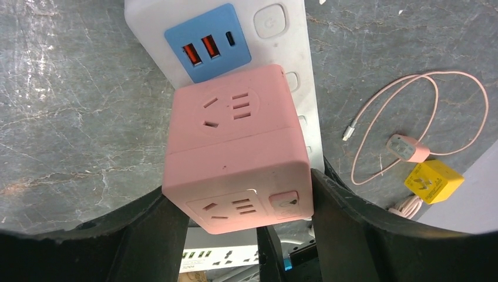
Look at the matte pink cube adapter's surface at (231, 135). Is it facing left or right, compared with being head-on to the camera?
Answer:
Left.
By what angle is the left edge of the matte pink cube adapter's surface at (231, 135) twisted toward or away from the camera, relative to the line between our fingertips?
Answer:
Away by 12°.
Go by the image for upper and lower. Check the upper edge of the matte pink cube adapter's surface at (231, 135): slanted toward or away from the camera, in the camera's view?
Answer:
Away.
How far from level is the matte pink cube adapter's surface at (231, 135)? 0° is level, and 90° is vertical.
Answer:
83°.
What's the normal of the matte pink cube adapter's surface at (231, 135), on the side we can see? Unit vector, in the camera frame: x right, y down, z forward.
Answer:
x=-0.21, y=-0.61, z=-0.77
